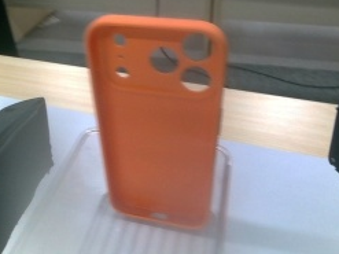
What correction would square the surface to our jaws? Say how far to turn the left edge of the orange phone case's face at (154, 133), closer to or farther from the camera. Turn it closer to the camera by 12°
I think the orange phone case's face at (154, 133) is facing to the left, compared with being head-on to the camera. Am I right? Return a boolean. True
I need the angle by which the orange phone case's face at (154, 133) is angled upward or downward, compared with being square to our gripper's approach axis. Down by 12°
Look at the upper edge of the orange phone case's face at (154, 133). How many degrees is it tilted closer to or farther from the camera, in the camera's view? Closer by 39°
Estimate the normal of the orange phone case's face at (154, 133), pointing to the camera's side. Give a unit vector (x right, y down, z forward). (-0.19, 0.59, -0.78)
